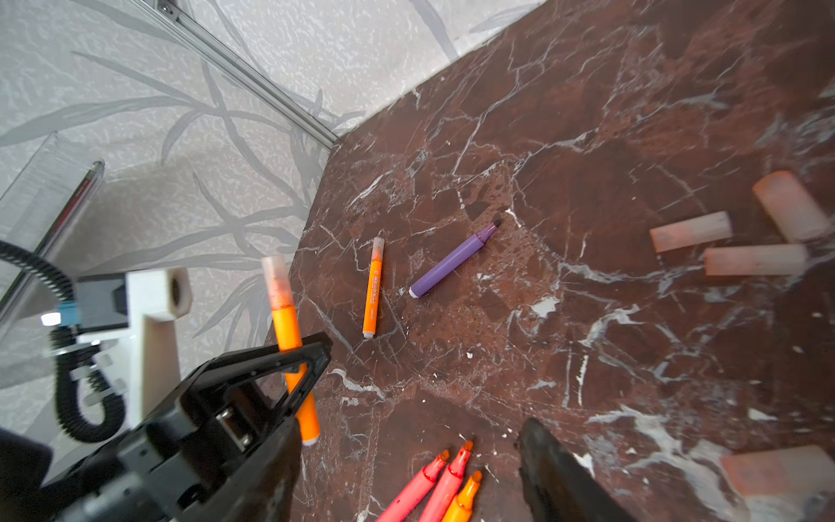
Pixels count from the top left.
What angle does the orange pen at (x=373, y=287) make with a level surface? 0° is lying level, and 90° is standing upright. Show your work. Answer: Ends: upper (x=379, y=237); lower (x=368, y=338)
Axis, lower to upper (right, down, forward): (0.03, -0.89, 0.46)
Up: (-0.65, -0.37, -0.66)
Result: 0°
